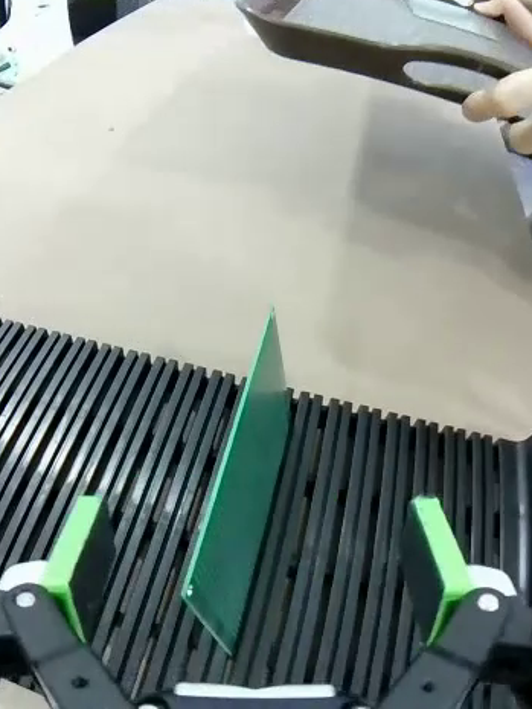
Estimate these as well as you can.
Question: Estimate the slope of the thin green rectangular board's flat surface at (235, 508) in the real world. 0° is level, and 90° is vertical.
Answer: 77 degrees.

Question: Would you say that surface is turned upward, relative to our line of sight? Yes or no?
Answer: No.

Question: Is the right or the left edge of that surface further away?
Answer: Right.

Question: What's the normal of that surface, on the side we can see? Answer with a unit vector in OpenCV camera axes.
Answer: [0.97, 0.08, -0.23]

